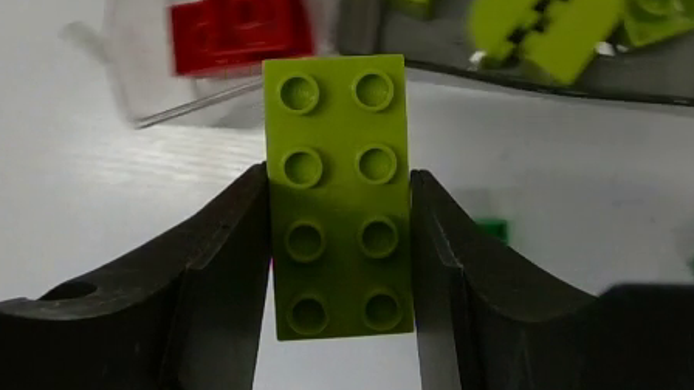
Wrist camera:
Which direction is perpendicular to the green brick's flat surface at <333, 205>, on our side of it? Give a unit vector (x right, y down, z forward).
x=-0.01, y=0.14, z=-0.99
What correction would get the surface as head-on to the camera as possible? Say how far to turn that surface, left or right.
Turn it right by 2°
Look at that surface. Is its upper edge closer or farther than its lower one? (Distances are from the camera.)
Closer
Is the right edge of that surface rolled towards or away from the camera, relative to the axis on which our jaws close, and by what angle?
Away by 1°
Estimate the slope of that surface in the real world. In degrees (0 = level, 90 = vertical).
9°
